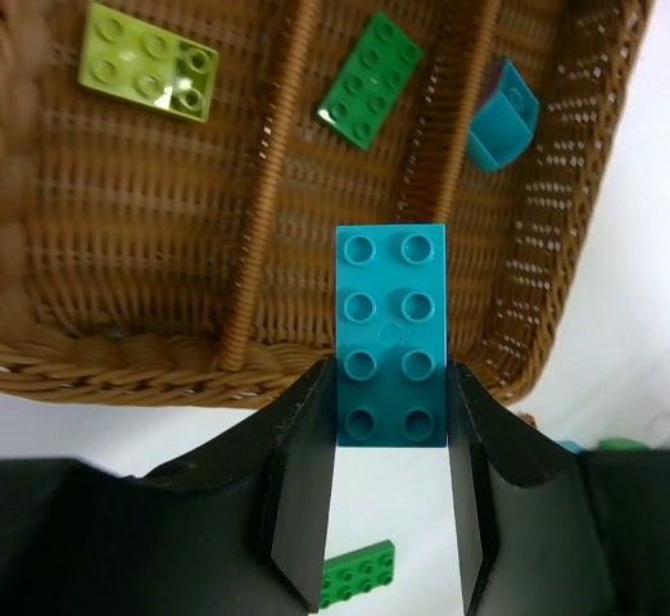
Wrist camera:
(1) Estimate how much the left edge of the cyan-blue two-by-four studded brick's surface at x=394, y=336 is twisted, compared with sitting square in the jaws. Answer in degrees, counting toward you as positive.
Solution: -1
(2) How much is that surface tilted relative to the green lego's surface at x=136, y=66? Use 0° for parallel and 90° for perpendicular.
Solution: 39 degrees
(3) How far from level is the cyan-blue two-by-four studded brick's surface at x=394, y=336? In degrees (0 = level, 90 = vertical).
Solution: 36 degrees
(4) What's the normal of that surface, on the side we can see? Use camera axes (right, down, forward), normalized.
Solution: [-0.18, -0.04, -0.98]
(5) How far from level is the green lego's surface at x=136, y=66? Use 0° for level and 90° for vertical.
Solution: 3 degrees
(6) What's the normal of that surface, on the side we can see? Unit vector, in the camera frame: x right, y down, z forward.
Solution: [0.41, 0.28, -0.87]
